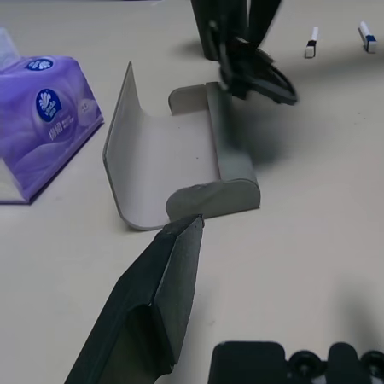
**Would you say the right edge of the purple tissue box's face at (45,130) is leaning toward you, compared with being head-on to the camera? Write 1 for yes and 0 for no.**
0

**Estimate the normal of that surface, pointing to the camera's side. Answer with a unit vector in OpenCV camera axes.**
x=0.93, y=-0.04, z=-0.36

